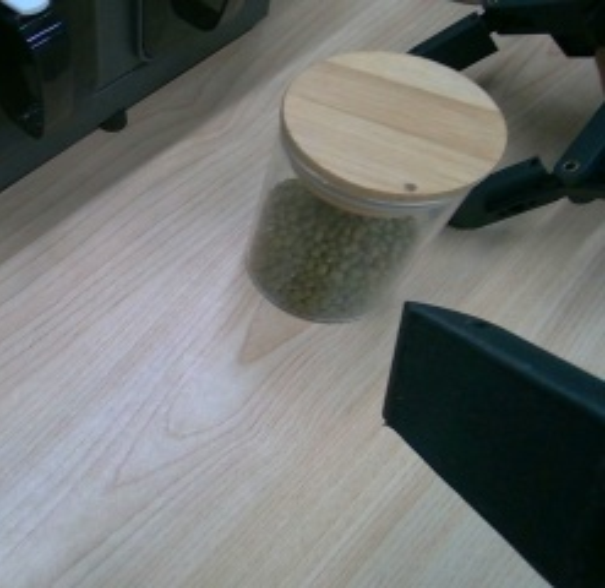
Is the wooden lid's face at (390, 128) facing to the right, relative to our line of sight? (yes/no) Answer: yes
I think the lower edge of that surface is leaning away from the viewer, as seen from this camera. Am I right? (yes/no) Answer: no
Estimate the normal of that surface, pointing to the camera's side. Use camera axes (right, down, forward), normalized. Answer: [0.28, -0.52, -0.81]
